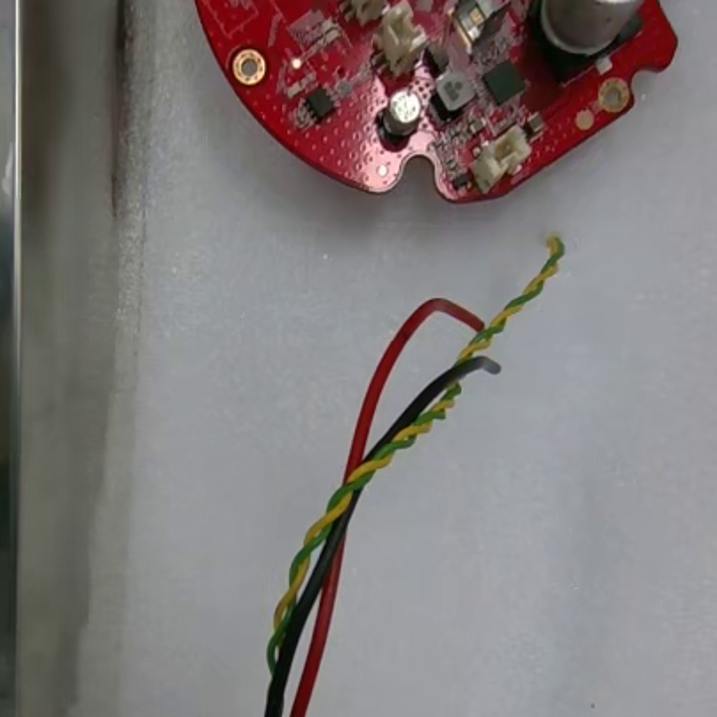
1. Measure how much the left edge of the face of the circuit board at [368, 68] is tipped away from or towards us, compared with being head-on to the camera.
7 degrees towards us
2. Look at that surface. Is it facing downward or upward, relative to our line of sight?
upward
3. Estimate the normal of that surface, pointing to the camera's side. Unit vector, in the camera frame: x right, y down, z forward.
x=0.11, y=-0.13, z=-0.99
